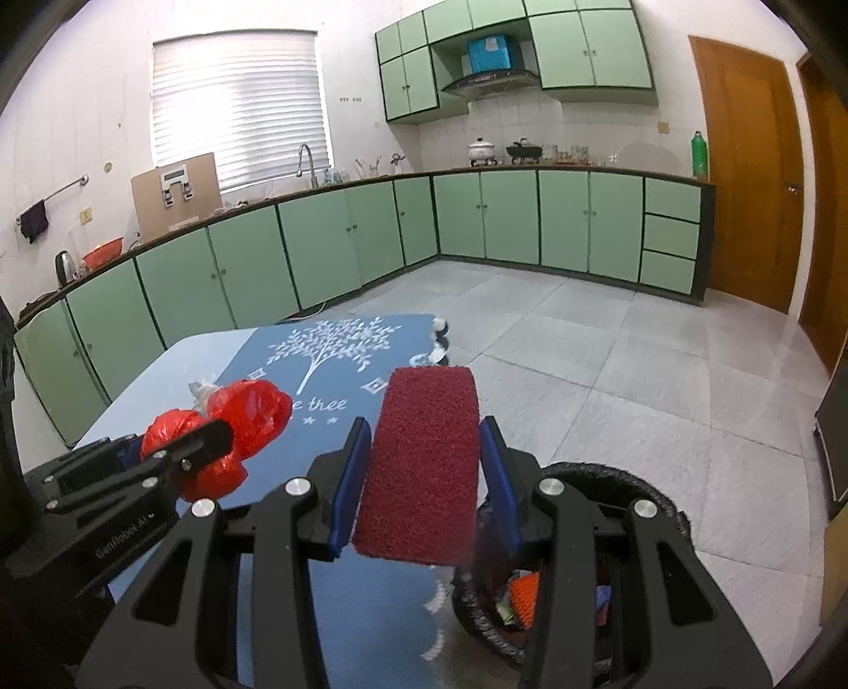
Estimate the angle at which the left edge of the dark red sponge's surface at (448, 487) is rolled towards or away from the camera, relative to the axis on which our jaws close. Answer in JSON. {"direction": "towards", "degrees": 2}
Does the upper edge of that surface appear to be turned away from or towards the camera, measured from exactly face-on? Away.
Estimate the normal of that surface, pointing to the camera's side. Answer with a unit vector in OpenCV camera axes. (0.03, -0.70, -0.72)
